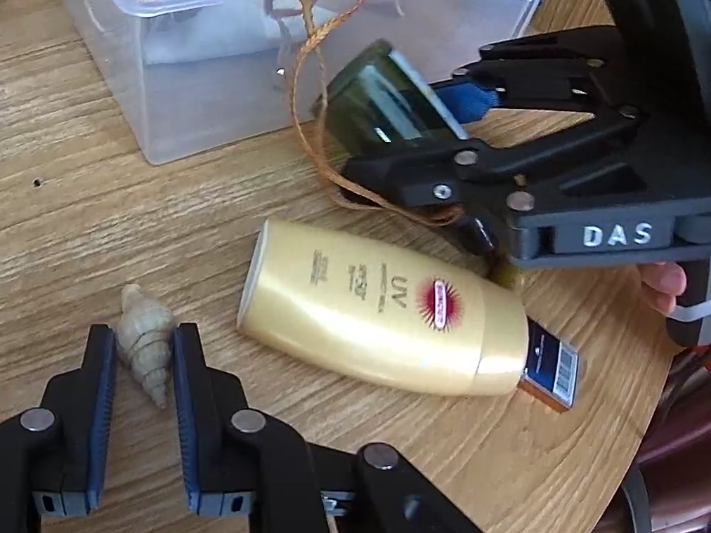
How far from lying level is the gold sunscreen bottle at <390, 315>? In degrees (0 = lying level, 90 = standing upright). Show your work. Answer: Ends: left <247, 274>; right <530, 353>
Axis, right to left (right, down, forward): [-0.92, -0.27, -0.29]
Up: [0.39, -0.47, -0.79]
Result: 0°
